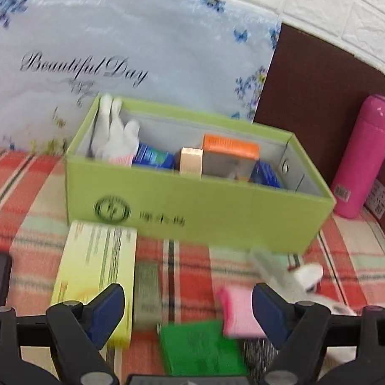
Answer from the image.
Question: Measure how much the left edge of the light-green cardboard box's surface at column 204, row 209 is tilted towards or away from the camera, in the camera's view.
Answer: Towards by 6 degrees

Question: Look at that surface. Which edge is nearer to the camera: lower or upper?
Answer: Upper

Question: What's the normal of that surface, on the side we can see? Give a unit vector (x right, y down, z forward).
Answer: x=0.05, y=0.62, z=-0.78

